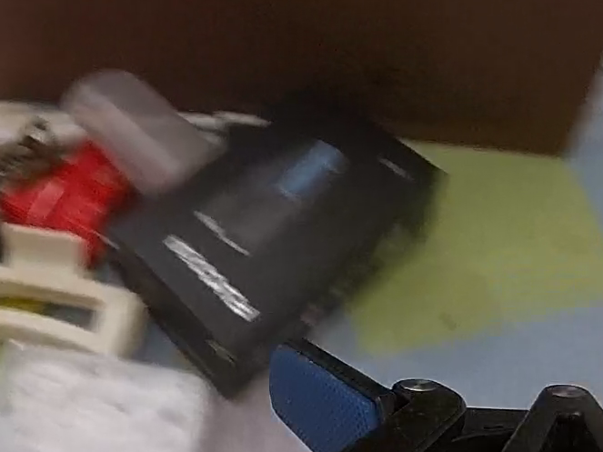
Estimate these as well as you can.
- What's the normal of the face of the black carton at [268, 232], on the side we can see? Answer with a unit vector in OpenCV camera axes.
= [0.07, -0.61, -0.79]
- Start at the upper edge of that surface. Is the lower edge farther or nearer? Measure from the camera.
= Nearer
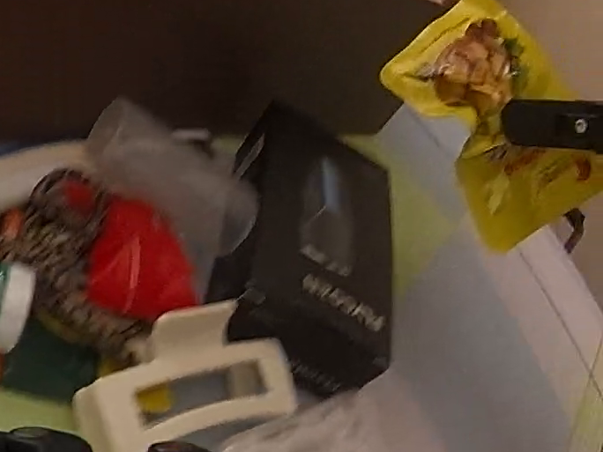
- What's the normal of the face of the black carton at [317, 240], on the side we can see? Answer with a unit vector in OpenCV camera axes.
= [0.55, -0.58, -0.60]
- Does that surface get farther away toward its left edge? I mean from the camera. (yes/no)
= No
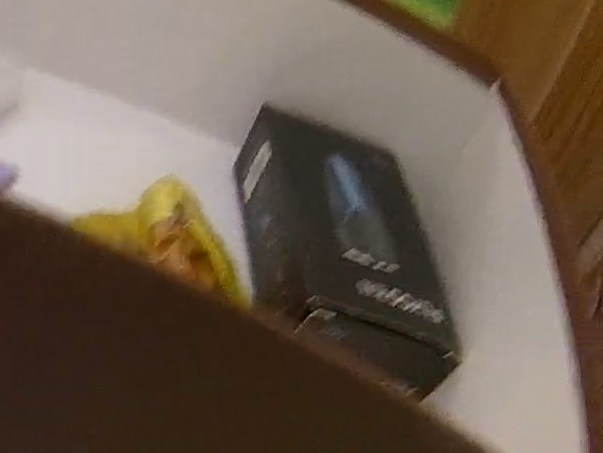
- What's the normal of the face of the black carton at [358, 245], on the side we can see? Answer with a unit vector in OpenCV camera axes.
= [0.43, -0.70, -0.56]
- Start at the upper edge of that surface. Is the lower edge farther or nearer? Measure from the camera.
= Nearer
